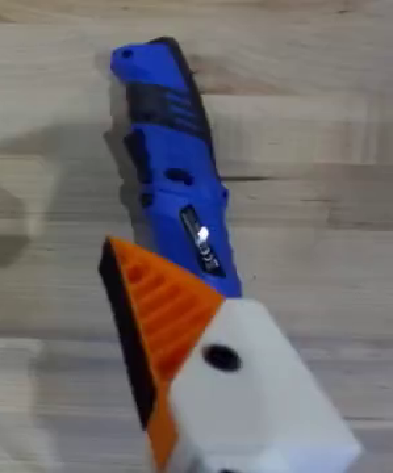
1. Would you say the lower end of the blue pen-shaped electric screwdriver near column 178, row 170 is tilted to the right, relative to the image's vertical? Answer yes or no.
Yes
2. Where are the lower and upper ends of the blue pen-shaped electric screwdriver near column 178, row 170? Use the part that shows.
column 209, row 301 and column 146, row 37
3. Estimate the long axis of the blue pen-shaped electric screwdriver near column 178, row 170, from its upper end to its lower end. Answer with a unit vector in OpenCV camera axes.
x=0.21, y=0.97, z=0.11
